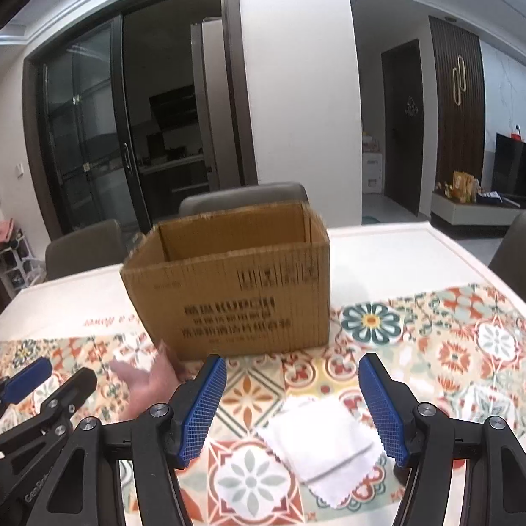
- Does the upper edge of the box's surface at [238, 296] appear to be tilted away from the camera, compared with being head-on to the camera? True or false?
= False
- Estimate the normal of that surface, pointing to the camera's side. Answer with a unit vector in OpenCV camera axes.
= x=0.01, y=0.50, z=-0.87
